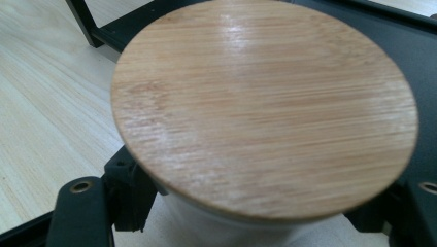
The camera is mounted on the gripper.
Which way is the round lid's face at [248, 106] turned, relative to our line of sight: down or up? Up
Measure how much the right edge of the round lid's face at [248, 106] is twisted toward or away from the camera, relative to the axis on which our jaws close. 1 degree away
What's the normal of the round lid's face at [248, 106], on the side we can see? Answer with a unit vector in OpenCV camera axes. [0.03, -0.53, -0.85]
